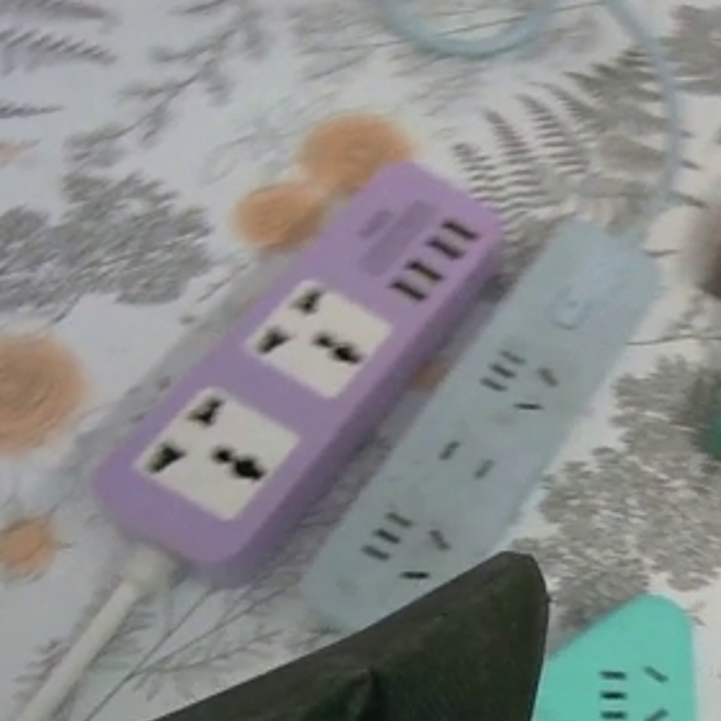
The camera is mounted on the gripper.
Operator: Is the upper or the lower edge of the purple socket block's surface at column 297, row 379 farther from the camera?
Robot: the upper edge
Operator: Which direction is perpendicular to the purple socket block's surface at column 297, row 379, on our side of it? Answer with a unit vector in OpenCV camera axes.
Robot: [-0.04, -0.44, -0.90]
